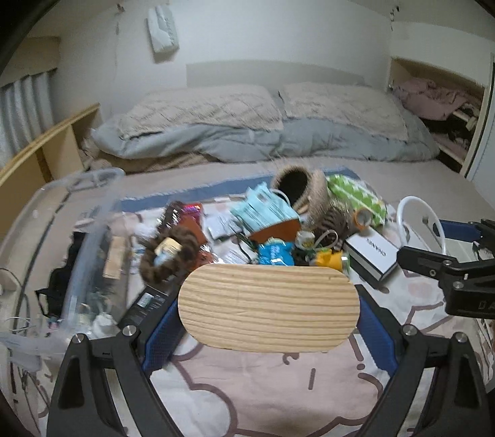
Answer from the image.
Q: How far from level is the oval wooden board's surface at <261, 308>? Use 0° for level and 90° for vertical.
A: 34 degrees
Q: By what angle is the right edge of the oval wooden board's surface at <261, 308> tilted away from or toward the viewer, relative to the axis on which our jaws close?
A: 2 degrees toward
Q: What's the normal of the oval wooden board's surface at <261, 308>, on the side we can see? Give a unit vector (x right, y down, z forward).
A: [-0.11, -0.27, -0.96]
